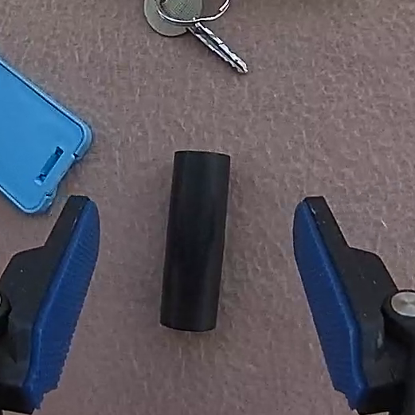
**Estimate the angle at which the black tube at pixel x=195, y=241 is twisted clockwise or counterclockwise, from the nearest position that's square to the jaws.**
5 deg CW

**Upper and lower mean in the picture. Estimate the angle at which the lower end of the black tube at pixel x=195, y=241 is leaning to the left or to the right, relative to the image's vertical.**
4 deg left

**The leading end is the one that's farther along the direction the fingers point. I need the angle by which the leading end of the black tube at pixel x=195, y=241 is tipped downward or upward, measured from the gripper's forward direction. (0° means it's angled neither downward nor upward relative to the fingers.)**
61 deg up

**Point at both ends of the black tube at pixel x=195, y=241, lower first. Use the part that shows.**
x=188, y=331 and x=202, y=151

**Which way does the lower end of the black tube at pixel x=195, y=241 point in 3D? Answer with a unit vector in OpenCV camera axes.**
[-0.07, 1.00, 0.01]

